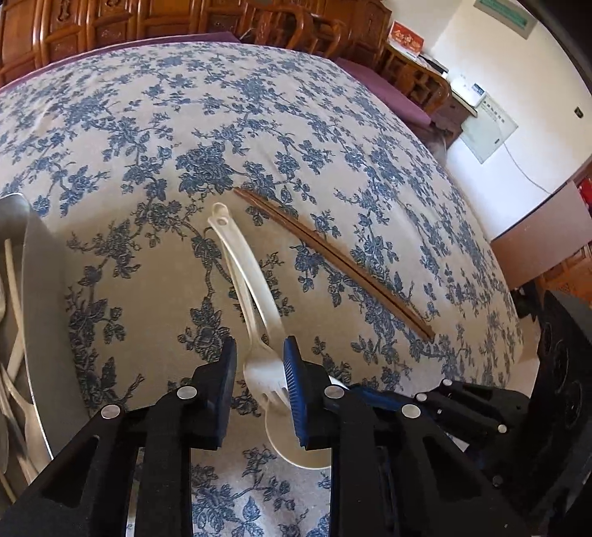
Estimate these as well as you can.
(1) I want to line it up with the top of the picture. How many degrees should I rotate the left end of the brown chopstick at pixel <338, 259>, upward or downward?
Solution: Turn it 37° down.
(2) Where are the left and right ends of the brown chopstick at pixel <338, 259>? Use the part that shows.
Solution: <234, 187> and <434, 339>
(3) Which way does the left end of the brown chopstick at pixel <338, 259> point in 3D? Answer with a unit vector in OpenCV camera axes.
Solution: [-0.81, -0.59, -0.05]
